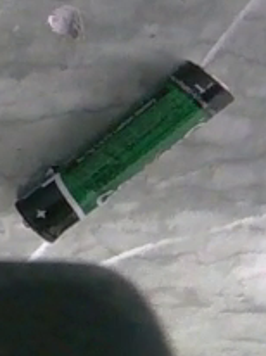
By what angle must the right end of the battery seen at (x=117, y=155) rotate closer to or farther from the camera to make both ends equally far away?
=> Turn it farther from the camera by 3°.
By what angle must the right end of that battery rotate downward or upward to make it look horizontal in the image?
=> Turn it downward by 38°.
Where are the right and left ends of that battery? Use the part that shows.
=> (x=214, y=79) and (x=28, y=224)
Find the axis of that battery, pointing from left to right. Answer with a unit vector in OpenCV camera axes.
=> x=0.75, y=-0.66, z=-0.06
